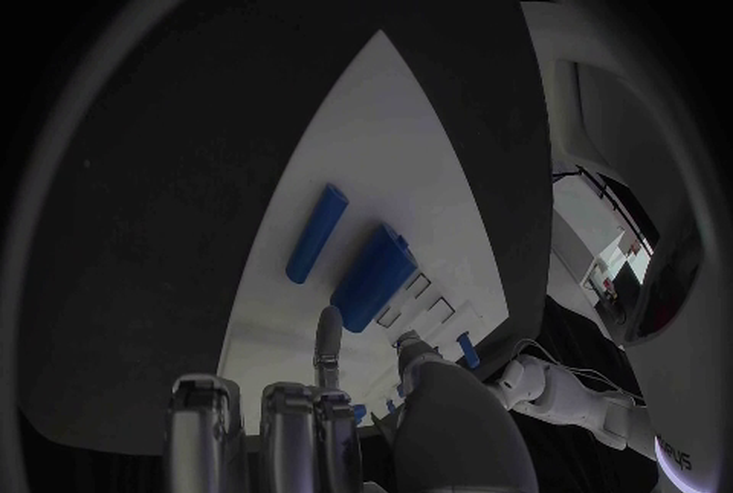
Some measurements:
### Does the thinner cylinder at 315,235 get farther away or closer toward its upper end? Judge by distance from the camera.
Closer.

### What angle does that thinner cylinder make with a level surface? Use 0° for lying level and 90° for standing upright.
1 degree.

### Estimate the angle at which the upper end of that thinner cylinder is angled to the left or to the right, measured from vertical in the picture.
28 degrees to the right.

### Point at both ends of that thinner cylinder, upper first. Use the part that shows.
340,191 and 292,280

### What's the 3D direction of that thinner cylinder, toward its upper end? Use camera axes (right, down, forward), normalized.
x=0.63, y=-0.73, z=-0.26

